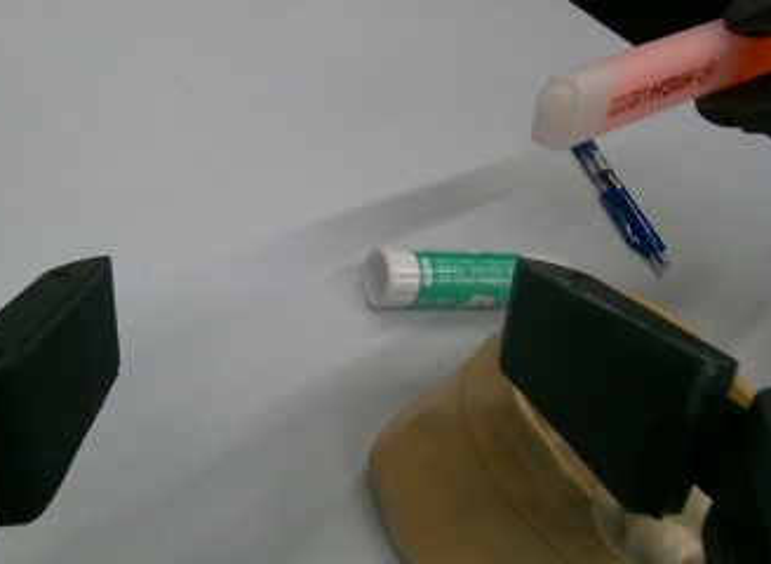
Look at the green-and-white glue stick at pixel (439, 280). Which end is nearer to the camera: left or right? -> left
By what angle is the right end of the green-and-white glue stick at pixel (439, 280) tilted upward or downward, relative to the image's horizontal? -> 2° down
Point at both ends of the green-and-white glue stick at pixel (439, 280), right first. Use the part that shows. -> (519, 282) and (365, 278)
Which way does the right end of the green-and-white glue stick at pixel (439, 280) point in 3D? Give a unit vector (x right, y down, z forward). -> [0.89, 0.02, 0.46]
